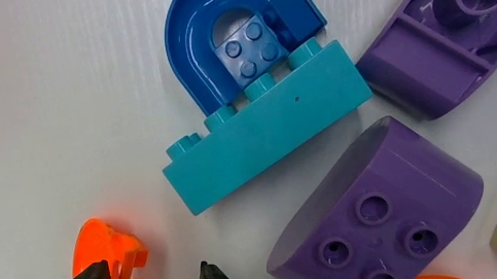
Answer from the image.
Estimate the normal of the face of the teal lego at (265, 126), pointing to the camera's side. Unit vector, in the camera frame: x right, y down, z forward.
x=-0.09, y=0.09, z=-0.99
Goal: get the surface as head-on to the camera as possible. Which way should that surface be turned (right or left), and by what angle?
turn it 3° right
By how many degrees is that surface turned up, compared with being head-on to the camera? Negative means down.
-3
